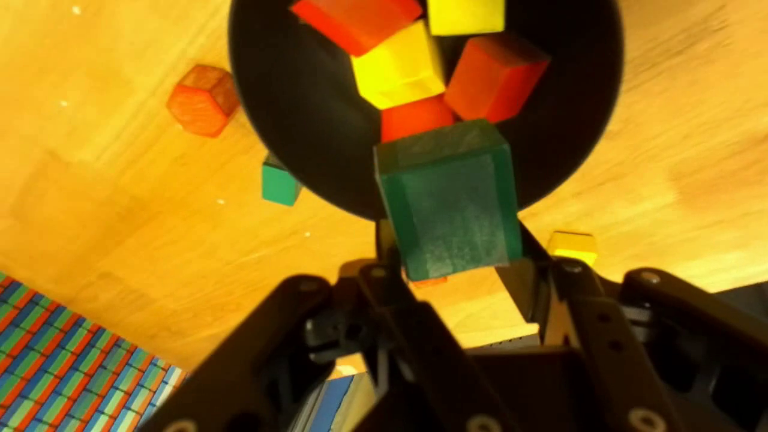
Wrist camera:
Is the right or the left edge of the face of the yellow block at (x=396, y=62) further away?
The left edge
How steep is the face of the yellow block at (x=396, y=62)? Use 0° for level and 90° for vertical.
23 deg
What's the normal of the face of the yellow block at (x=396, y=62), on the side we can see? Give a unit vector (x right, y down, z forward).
[-0.27, 0.35, -0.90]
